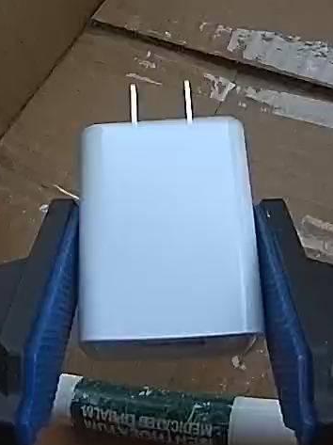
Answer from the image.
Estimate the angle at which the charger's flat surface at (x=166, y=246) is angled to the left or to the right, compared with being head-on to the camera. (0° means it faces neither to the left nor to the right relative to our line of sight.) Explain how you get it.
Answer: Normal (right, down, forward): (-0.05, -0.32, -0.95)
Result: 3° left
